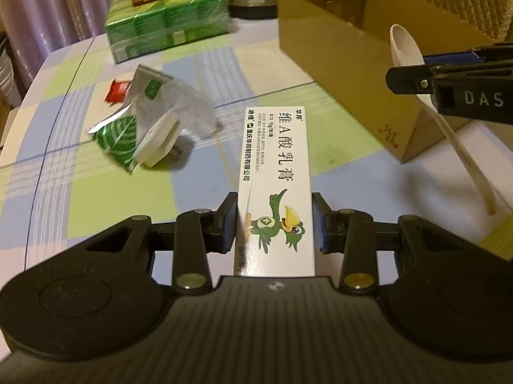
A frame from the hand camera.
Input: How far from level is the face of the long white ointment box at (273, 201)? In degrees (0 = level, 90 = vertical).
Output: 9°.
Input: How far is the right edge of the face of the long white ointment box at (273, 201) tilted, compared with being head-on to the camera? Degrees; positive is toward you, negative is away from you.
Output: 1
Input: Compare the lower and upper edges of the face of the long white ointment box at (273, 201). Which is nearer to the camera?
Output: The lower edge.
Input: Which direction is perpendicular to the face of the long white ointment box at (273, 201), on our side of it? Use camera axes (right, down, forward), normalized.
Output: [-0.06, -0.43, -0.90]
